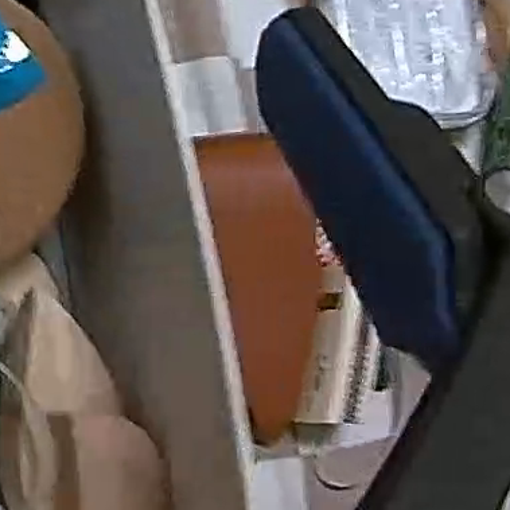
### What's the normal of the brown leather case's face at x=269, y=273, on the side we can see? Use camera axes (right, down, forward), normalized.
[0.22, 0.00, -0.97]

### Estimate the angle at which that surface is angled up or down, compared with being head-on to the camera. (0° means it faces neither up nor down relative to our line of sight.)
2° down.

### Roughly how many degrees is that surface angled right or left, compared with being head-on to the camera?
14° right.

